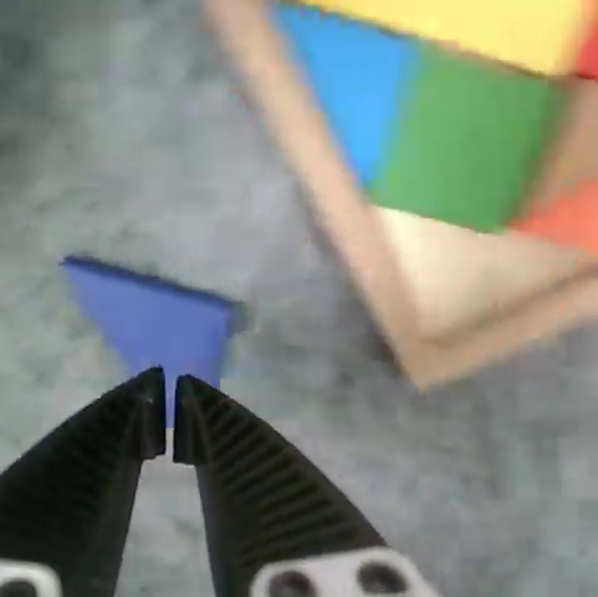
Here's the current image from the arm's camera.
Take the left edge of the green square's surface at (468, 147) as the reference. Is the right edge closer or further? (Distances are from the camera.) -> Further.
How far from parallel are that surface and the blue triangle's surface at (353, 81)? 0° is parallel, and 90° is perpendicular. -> 2°.
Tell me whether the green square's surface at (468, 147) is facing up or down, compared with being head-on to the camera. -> Down.
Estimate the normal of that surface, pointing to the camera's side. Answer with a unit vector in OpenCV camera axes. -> [0.16, 0.42, -0.89]
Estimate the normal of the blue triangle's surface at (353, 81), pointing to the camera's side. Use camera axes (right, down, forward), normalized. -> [0.15, 0.39, -0.91]
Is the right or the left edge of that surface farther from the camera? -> Right.
